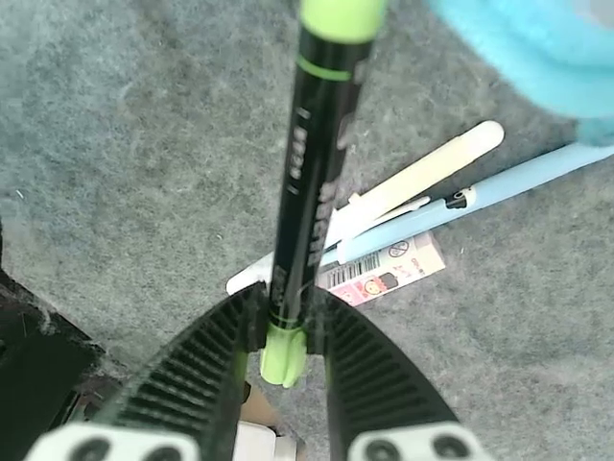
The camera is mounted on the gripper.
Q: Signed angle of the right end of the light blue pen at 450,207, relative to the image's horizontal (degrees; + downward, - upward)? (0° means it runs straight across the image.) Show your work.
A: Ends: right 610,139; left 320,262
Result: -23
